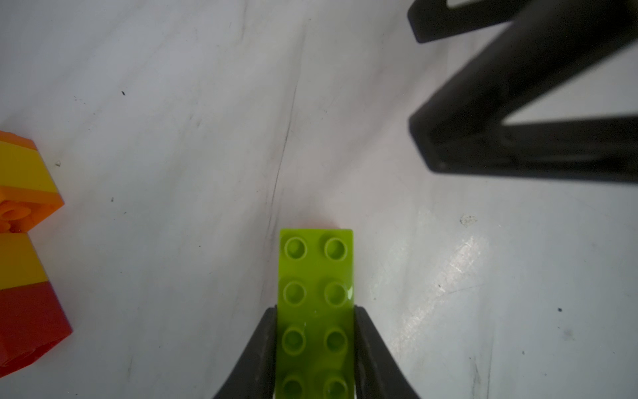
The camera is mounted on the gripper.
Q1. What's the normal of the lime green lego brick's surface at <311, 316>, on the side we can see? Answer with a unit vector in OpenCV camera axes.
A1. [0.02, -0.21, -0.98]

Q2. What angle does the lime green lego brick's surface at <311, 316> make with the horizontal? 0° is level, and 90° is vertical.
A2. 6°

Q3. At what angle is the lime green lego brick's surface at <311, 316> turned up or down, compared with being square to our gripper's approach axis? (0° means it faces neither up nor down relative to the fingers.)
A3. 40° up

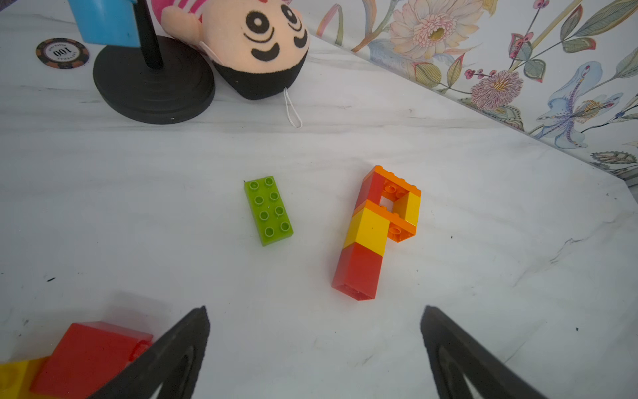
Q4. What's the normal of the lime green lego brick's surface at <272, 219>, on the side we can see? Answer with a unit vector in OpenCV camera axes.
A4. [0.31, -0.41, -0.86]

